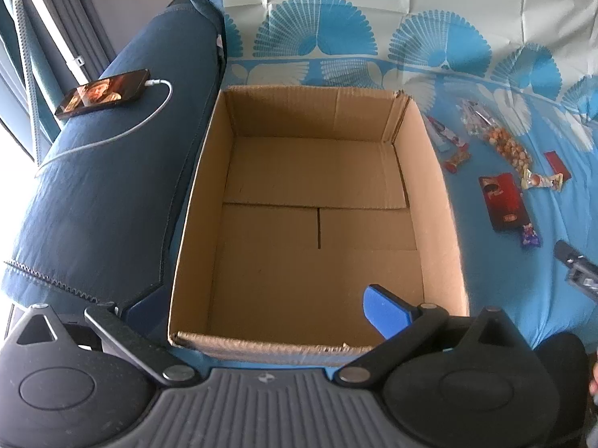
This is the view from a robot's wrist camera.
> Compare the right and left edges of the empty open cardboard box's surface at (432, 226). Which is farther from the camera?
the left edge
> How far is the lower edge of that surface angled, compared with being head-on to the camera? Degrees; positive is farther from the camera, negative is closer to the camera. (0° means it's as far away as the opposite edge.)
-2
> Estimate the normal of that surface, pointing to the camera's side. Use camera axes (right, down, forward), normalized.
x=-1.00, y=-0.03, z=-0.01
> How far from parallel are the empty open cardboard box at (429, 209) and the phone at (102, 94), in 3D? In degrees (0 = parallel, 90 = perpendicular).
78°
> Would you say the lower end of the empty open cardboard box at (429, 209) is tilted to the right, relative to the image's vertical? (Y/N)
Y
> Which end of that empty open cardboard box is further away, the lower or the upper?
the upper end
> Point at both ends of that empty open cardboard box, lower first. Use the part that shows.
(446, 318) and (399, 103)
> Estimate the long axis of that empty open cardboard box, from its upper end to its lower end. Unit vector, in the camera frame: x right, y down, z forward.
x=-0.01, y=0.89, z=-0.46
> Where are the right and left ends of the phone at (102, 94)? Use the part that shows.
(151, 79) and (54, 111)
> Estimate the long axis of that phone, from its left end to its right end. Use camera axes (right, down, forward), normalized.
x=0.98, y=-0.15, z=0.11
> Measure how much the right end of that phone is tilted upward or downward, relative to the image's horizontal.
upward by 18°
